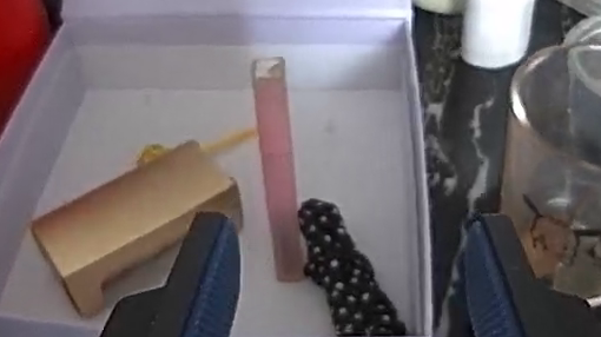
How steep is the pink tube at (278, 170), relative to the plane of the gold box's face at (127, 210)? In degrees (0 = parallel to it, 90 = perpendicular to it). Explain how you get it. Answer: Ends: lower (291, 281); upper (267, 59)
Axis, upper to lower (right, down, forward): (0.05, 0.69, 0.72)
Other normal: (-0.05, -0.67, -0.74)
Result: 88 degrees
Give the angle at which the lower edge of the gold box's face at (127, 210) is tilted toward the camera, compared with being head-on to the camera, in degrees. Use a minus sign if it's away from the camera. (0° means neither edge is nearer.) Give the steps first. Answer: Normal (right, down, forward): (-0.05, -0.67, -0.74)
Result: 40
